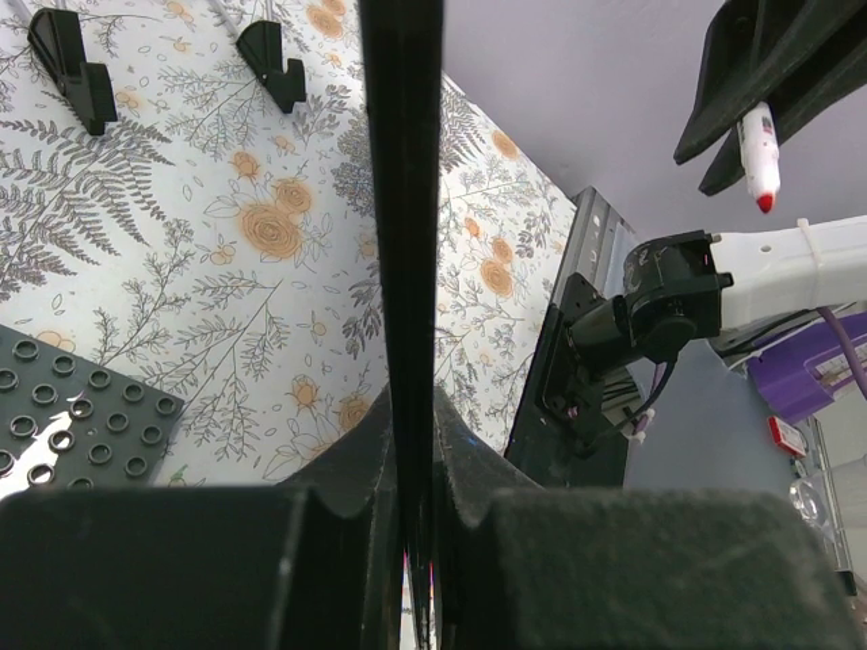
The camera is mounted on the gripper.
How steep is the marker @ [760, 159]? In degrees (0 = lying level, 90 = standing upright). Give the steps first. Ends: upper [752, 104]; lower [766, 213]
Axis, lower to upper (right, down, forward): x=0.35, y=-0.66, z=0.67
Up: x=0.60, y=-0.44, z=-0.67
Result: 3°.
